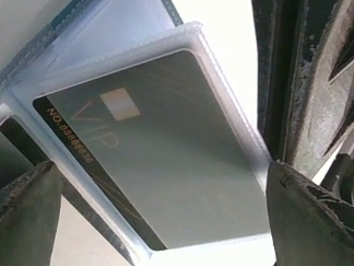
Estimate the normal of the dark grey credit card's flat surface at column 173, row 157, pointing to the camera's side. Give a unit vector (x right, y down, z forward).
[-0.14, 0.70, -0.70]
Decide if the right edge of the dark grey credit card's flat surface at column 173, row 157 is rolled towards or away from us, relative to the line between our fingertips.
Towards
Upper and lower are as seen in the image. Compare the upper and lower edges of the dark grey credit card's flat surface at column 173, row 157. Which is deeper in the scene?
Lower
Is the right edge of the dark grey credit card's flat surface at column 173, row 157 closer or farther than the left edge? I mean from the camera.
Closer
